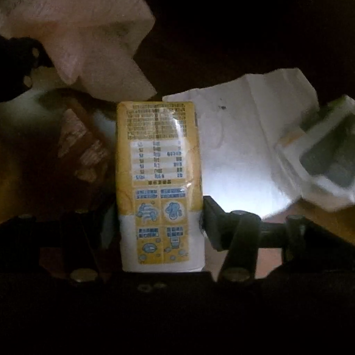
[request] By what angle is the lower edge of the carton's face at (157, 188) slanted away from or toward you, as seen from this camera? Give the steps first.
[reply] Normal (right, down, forward): x=0.12, y=0.00, z=-0.99
Result: away by 3 degrees
